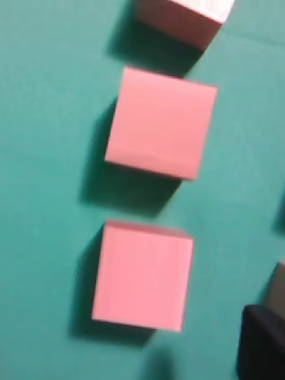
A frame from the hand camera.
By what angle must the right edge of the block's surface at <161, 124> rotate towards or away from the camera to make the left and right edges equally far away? Turn it towards the camera by 4°.
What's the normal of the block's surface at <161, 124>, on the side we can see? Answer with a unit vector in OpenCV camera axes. (0.03, 0.01, -1.00)
